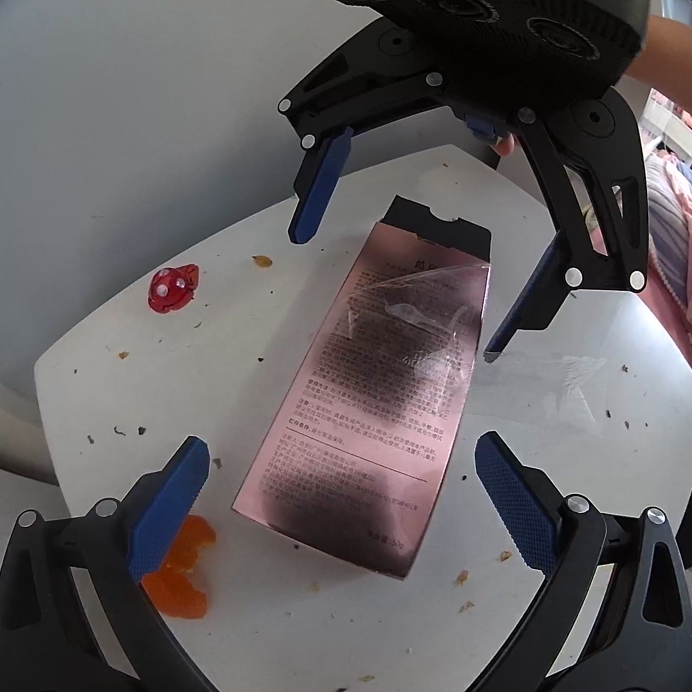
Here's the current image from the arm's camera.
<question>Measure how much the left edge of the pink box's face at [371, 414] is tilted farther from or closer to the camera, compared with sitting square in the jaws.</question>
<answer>Closer to the camera by 3°</answer>
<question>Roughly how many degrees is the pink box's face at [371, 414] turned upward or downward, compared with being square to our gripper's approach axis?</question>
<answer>Upward by 42°</answer>
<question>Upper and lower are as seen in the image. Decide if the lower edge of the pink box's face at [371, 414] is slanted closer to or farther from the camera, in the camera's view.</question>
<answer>Closer to the camera</answer>
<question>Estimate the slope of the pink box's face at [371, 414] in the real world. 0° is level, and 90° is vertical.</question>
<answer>2°</answer>
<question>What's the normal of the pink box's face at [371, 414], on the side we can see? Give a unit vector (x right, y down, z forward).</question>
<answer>[0.08, -0.45, -0.89]</answer>
